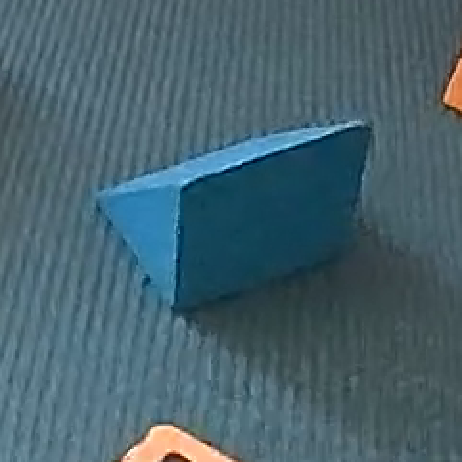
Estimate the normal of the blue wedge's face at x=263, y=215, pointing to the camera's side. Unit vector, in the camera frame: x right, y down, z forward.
x=0.50, y=0.63, z=-0.59
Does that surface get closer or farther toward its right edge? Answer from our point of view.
farther
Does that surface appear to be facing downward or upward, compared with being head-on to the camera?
down
